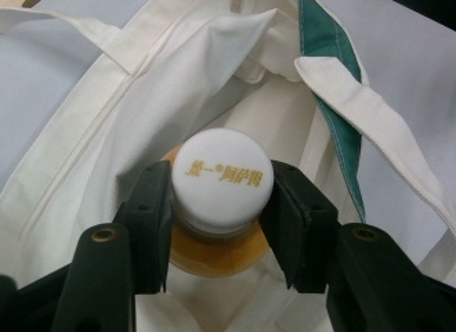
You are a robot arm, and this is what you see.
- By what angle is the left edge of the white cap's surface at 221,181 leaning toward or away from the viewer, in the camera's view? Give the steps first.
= Normal (right, down, forward): x=0.10, y=-0.28, z=-0.95
Result: 5° toward.
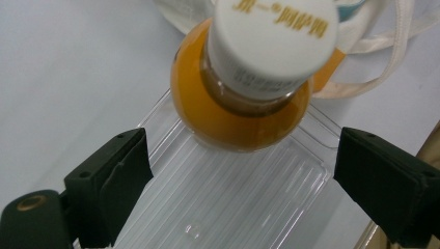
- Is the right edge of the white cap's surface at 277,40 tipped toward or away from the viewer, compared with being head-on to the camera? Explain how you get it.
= Normal (right, down, forward): x=0.07, y=-0.07, z=-0.99
Result: Away.
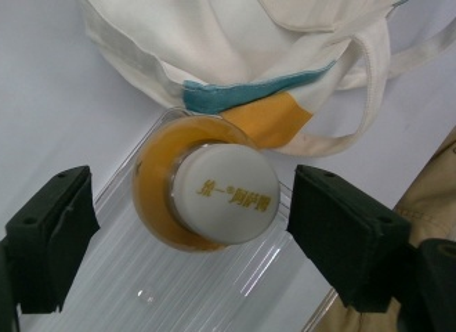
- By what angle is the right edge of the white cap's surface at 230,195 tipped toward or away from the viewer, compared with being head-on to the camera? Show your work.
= Normal (right, down, forward): x=0.32, y=0.02, z=-0.95
Result: 19° away.
